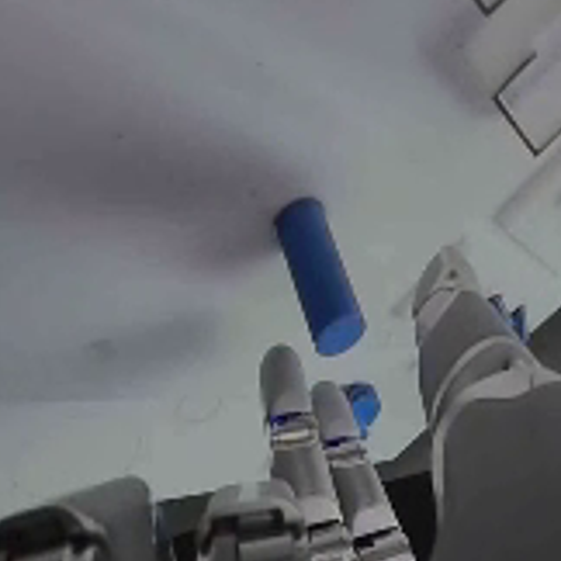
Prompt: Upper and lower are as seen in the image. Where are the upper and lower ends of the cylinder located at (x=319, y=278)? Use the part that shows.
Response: (x=293, y=204) and (x=346, y=350)

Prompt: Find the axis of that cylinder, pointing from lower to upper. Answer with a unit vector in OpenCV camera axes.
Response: (-0.30, -0.74, 0.60)

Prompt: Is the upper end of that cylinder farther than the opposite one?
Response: yes

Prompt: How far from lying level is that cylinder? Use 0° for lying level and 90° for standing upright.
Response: 88°

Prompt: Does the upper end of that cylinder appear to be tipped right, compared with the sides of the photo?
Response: no

